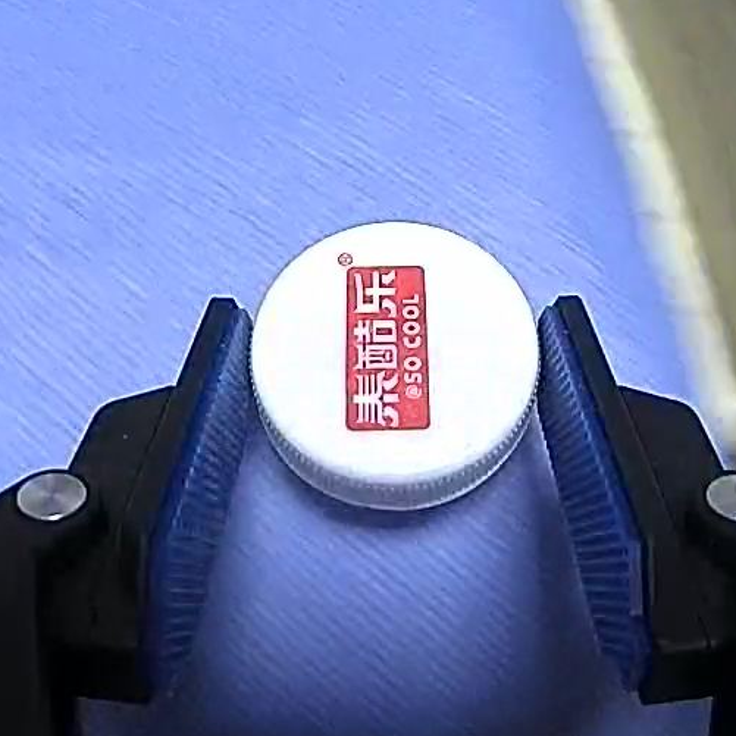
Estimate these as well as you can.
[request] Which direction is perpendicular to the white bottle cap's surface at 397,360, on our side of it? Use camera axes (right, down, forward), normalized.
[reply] (-0.02, -0.32, -0.95)
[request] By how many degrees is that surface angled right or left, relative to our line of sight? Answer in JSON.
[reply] {"direction": "none", "degrees": 0}
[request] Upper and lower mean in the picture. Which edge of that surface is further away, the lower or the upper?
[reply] The upper edge
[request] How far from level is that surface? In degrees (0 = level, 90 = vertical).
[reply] 3 deg
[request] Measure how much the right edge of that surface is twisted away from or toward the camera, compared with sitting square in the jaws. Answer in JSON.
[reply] {"direction": "none", "degrees": 0}
